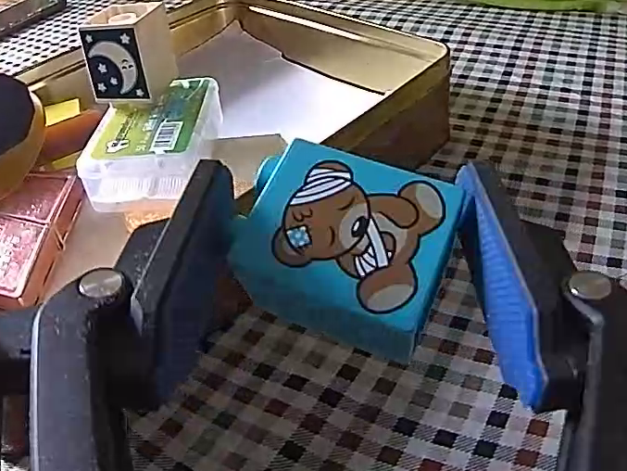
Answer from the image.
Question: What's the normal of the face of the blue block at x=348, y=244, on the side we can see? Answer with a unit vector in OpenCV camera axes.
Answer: (-0.12, -0.40, -0.91)

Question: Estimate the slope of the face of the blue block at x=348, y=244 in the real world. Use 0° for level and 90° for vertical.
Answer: 22 deg.

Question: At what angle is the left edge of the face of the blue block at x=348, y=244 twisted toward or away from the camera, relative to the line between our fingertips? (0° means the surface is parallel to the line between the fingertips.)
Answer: Away from the camera by 5 deg.

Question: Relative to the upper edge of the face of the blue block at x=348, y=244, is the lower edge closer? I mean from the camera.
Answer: Yes.

